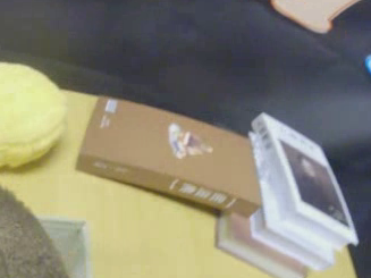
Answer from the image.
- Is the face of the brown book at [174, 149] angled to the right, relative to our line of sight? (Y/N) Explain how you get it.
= Normal (right, down, forward): x=0.40, y=-0.73, z=-0.56
Result: Y
